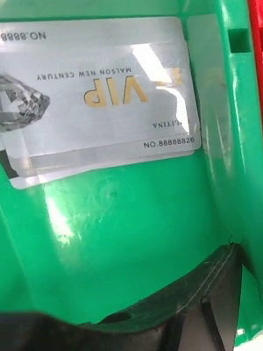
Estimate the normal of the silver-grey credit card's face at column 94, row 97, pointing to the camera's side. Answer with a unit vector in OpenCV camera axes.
[-0.06, 0.20, -0.98]
